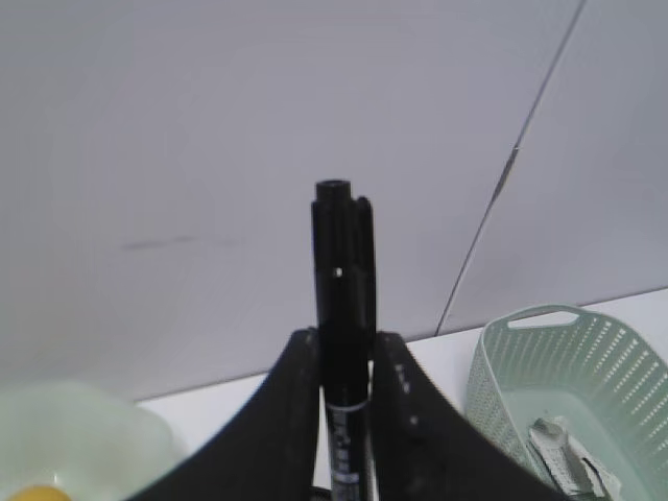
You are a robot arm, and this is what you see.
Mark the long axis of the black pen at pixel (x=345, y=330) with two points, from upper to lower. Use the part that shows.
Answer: (x=344, y=180) and (x=347, y=500)
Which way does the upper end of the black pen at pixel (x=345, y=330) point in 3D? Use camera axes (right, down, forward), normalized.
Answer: x=-0.01, y=-0.97, z=-0.23
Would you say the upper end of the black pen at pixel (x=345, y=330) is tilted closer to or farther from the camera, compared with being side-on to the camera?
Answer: closer
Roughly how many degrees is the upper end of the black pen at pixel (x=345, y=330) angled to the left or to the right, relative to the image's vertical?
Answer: 1° left
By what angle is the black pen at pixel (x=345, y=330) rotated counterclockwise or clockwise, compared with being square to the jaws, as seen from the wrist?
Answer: 1° CCW
